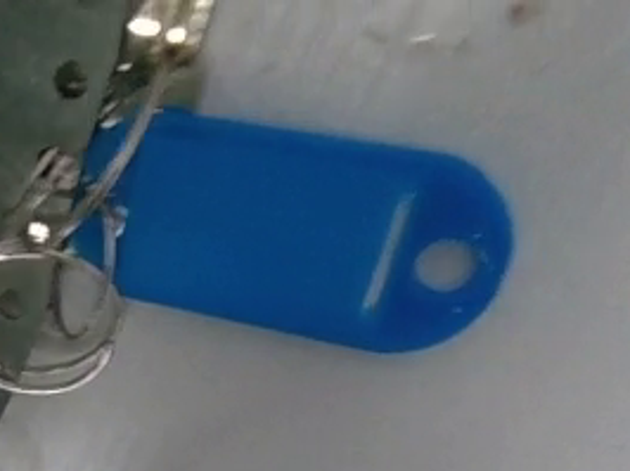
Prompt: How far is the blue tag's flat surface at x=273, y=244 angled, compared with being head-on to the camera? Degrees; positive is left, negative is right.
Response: 6

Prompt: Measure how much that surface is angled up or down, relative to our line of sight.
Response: 14 degrees down.

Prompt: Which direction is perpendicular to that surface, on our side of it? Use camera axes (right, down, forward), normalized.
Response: (-0.07, 0.24, -0.97)

